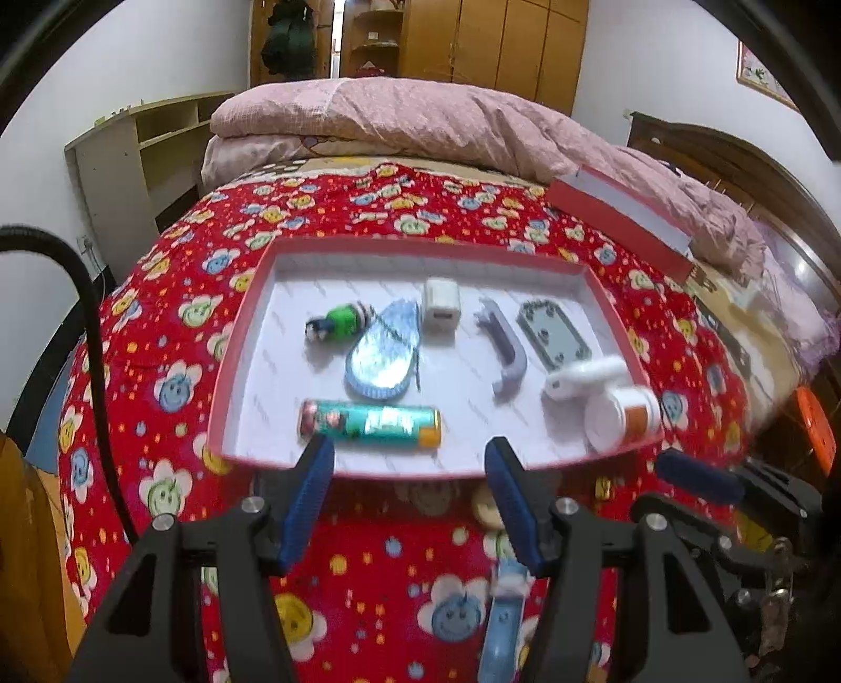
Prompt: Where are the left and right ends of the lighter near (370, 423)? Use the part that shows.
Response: (300, 415) and (441, 429)

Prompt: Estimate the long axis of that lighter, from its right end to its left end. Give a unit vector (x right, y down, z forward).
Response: (-0.99, -0.10, -0.11)

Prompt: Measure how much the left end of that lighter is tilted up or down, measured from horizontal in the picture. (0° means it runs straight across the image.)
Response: 5 degrees up

